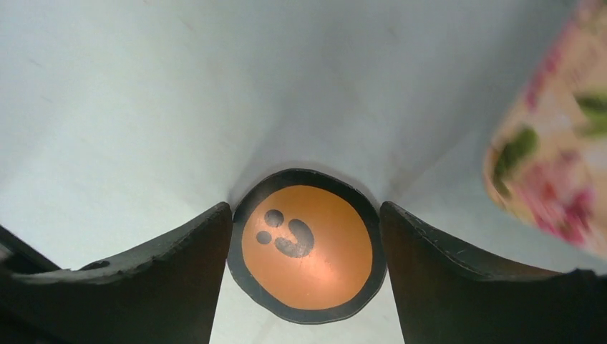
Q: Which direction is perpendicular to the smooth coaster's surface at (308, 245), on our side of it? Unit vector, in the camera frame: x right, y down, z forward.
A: x=-0.03, y=0.31, z=-0.95
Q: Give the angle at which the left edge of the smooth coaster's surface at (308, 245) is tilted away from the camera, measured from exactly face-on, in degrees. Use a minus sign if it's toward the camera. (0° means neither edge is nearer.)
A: 1
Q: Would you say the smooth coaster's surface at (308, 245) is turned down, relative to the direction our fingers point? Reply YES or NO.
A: NO
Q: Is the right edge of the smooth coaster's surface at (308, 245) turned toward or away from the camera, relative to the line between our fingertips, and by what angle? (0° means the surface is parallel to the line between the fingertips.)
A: 1 deg toward
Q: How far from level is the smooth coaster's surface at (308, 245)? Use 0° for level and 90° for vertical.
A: 2 deg
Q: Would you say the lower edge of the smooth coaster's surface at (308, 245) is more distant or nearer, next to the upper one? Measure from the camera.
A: more distant
